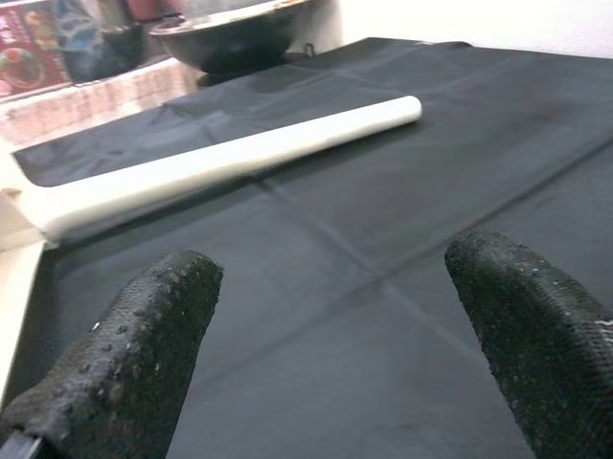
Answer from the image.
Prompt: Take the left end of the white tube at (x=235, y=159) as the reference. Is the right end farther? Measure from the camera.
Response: Yep.

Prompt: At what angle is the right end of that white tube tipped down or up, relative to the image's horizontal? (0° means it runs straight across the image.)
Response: 16° up.

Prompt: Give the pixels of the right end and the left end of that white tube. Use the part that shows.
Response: (x=421, y=104) and (x=24, y=221)

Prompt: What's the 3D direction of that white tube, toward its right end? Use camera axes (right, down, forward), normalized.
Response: x=0.91, y=-0.33, z=0.26

